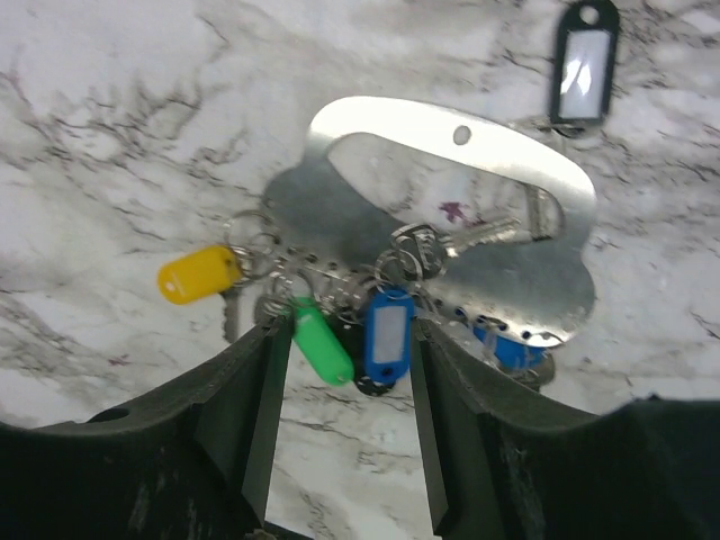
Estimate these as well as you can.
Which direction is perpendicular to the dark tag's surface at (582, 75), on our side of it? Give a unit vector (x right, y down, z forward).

(-0.21, 0.28, -0.94)

